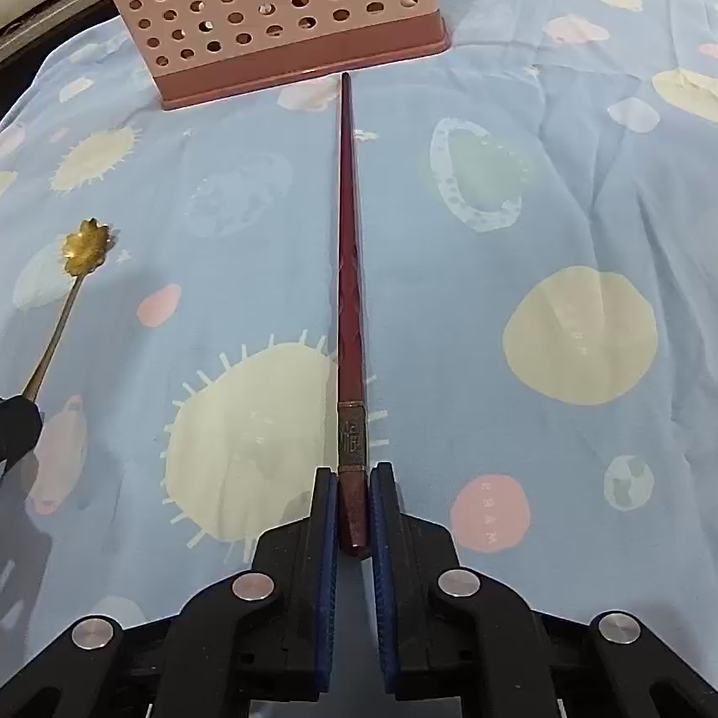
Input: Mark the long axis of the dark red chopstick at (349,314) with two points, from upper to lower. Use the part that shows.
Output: (344,73) and (354,557)
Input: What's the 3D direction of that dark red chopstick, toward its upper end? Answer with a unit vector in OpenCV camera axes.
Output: x=-0.03, y=-0.82, z=0.57
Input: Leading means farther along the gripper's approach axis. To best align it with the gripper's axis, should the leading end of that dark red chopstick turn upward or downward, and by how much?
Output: turn it 41° down
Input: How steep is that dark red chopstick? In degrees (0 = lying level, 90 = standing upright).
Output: 1°
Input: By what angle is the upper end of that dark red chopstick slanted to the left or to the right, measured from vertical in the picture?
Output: 1° left
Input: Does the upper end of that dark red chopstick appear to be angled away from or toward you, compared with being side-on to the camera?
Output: away
